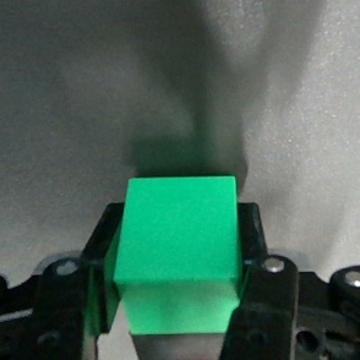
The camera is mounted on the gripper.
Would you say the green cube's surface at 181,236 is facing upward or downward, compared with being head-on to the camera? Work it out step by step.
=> Normal (right, down, forward): x=-0.08, y=-0.63, z=-0.77
Result: up
